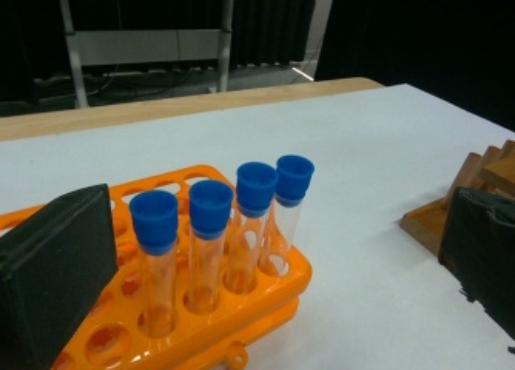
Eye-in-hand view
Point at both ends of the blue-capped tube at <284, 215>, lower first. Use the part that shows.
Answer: <269, 274> and <299, 156>
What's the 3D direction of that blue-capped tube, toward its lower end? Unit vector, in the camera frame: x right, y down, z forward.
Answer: (-0.13, 0.77, 0.63)
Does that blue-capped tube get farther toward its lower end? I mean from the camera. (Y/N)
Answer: Y
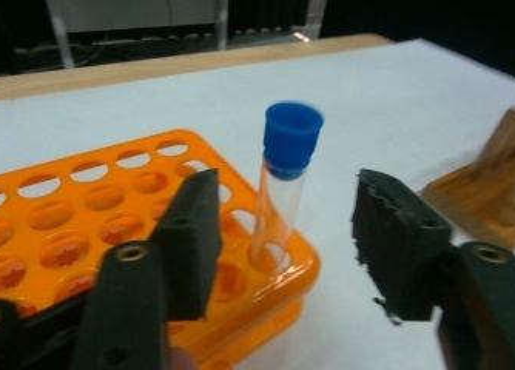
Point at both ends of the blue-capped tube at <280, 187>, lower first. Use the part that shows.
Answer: <263, 272> and <297, 102>
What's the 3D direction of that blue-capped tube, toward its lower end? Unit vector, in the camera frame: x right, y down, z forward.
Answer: (-0.09, 0.70, 0.71)
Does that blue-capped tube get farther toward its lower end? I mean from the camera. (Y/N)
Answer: Y
